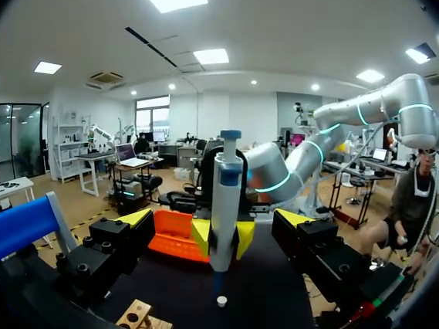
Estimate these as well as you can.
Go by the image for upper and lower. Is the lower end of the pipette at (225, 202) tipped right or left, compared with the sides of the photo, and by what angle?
7 deg left

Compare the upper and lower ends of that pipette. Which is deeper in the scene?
lower

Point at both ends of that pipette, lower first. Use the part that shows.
(216, 273) and (232, 129)

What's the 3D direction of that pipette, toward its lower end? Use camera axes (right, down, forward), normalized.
x=-0.09, y=0.98, z=0.17

